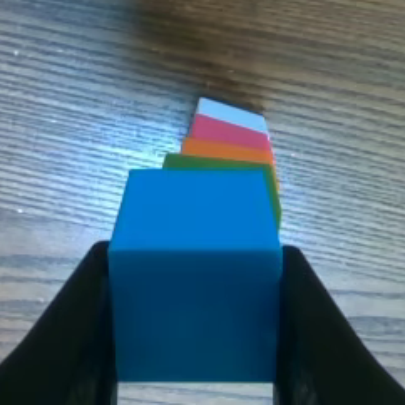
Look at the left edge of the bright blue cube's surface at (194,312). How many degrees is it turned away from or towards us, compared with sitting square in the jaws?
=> 4 degrees towards
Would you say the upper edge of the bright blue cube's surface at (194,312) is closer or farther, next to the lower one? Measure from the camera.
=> closer
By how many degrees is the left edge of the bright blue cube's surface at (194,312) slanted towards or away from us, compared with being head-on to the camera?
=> 0 degrees
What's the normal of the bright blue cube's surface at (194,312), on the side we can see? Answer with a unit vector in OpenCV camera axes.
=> (0.01, 0.38, -0.93)
